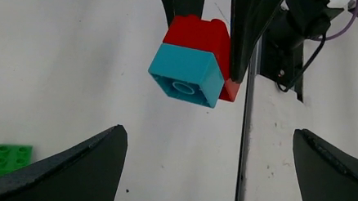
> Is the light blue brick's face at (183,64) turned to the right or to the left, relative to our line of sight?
To the left
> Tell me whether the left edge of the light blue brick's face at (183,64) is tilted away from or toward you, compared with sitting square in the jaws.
Away from me
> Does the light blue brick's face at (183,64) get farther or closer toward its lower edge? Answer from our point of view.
Closer
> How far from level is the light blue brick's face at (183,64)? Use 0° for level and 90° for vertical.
39 deg
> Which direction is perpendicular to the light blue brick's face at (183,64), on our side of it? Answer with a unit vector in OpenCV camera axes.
[-0.29, -0.43, -0.86]
